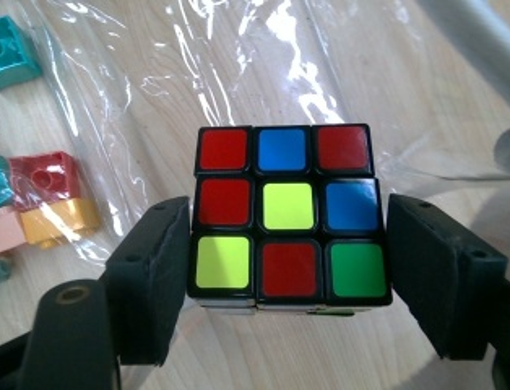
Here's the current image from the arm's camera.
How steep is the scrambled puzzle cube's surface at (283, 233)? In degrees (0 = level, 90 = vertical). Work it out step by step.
Normal (right, down, forward): [-0.06, -0.43, -0.90]
Up: [0.15, -0.05, -0.99]
Result: 26°
